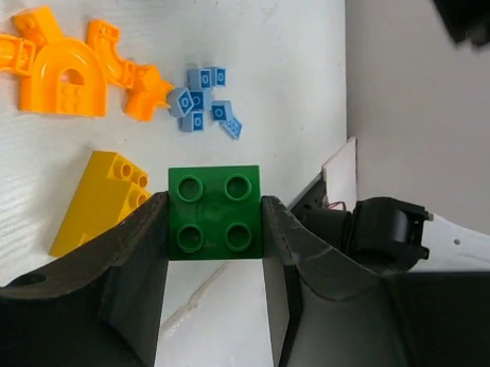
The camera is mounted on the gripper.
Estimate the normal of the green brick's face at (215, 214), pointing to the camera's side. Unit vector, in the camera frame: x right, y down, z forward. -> x=0.04, y=-0.10, z=-0.99
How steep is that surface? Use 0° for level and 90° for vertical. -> 61°
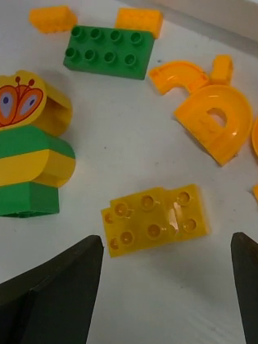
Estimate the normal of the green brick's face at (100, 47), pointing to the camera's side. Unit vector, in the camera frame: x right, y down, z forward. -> x=-0.39, y=-0.17, z=-0.91
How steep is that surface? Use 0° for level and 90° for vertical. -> 0°
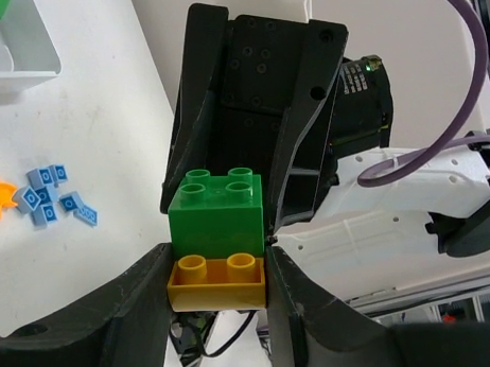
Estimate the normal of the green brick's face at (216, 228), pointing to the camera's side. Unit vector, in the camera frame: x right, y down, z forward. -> x=0.03, y=0.25, z=-0.97
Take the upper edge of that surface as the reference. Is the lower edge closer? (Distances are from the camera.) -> no
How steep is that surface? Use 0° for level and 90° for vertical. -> 82°
